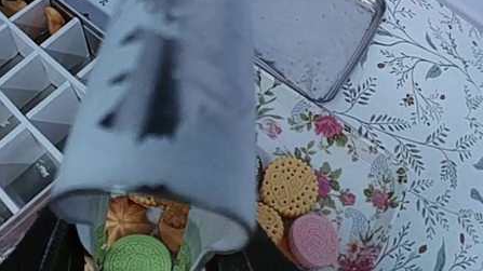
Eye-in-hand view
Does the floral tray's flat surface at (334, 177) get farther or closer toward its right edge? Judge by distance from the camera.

Farther.

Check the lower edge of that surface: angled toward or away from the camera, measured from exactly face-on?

Toward.

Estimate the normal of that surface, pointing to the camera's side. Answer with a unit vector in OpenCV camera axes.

x=0.21, y=-0.37, z=-0.91

